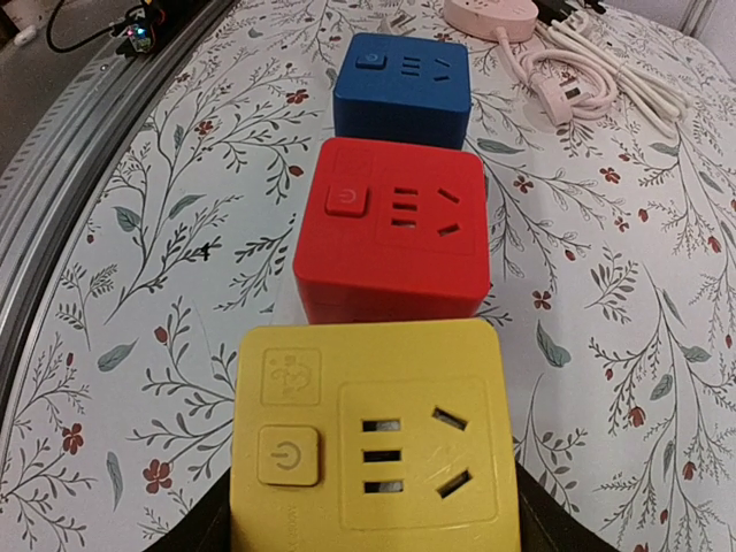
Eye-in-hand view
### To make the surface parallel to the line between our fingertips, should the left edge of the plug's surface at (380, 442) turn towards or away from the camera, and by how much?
0 degrees

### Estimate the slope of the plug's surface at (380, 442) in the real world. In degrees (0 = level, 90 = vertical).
2 degrees

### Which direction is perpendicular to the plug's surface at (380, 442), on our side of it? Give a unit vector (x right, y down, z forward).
[-0.02, -0.48, -0.88]

